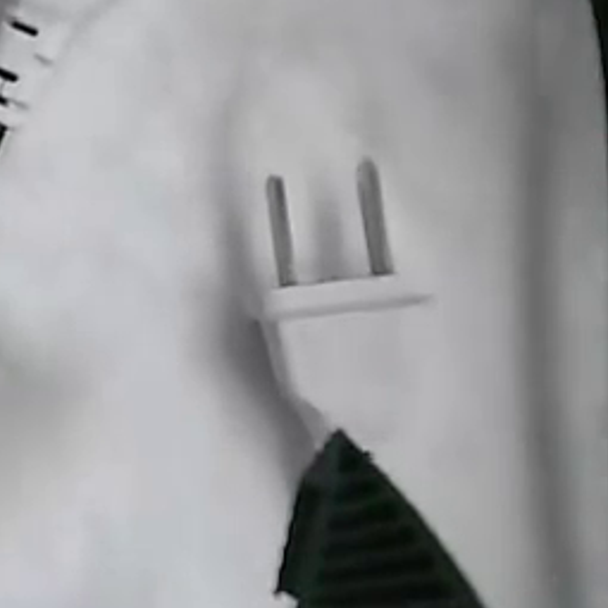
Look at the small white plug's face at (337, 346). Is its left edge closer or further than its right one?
Closer.
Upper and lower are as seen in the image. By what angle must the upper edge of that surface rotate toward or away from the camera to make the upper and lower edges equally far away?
0°.
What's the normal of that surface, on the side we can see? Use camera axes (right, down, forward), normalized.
x=0.22, y=-0.03, z=-0.98
